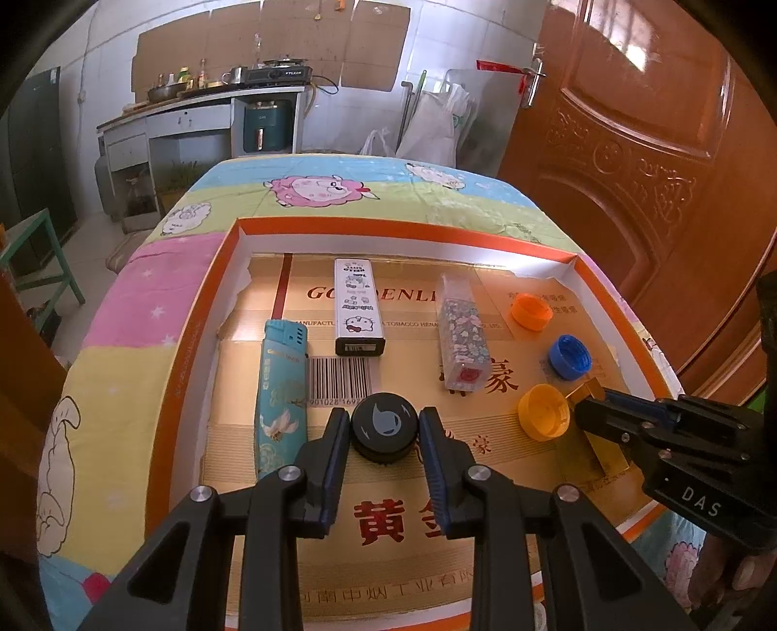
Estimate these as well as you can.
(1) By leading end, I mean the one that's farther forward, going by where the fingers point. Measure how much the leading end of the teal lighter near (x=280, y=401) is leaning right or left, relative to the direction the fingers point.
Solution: left by 6°
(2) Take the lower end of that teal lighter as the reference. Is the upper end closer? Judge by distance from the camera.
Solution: no
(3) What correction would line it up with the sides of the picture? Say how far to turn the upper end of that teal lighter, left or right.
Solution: turn it left by 5°
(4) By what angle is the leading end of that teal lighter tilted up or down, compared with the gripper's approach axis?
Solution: up by 37°
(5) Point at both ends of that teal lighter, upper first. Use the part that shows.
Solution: (x=290, y=320) and (x=276, y=481)
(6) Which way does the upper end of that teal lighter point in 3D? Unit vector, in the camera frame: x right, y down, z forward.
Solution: (-0.09, -0.74, 0.67)
